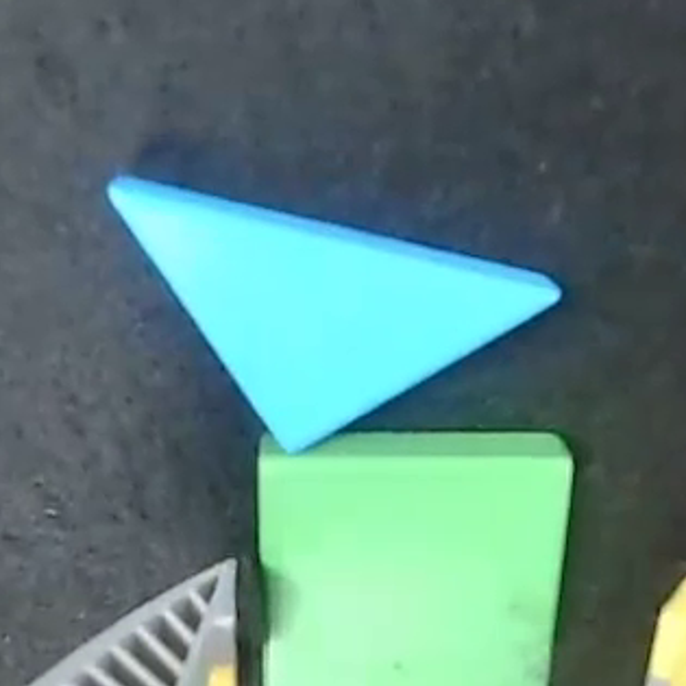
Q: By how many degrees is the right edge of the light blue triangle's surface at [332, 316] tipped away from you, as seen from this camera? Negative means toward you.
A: 1
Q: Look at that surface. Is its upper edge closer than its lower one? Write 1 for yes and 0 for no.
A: 1
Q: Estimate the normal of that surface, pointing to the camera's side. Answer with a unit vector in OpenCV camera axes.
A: (0.02, 0.40, -0.91)
